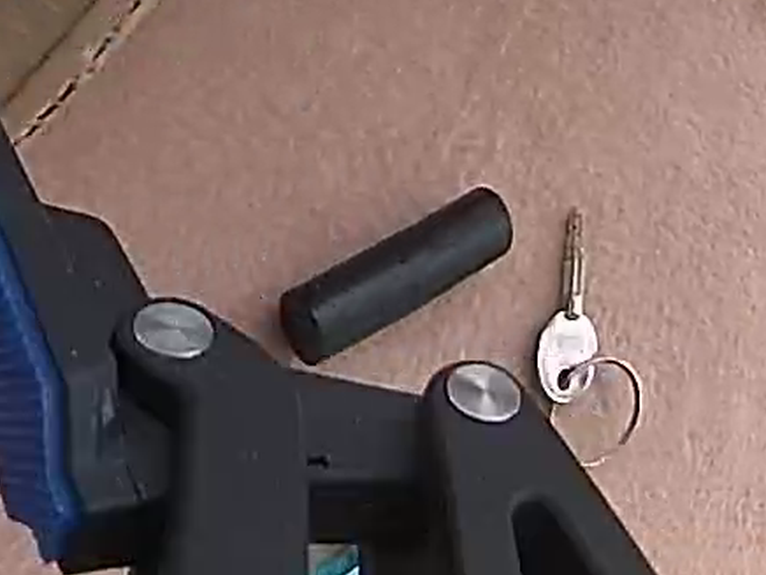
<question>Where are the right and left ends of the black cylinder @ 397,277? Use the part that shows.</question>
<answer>509,210 and 283,338</answer>
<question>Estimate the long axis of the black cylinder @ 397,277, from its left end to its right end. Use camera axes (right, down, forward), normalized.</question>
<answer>x=0.79, y=-0.39, z=0.48</answer>
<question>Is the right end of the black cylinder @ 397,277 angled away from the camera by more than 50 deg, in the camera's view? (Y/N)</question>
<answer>N</answer>
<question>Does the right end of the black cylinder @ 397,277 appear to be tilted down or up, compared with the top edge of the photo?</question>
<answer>up</answer>
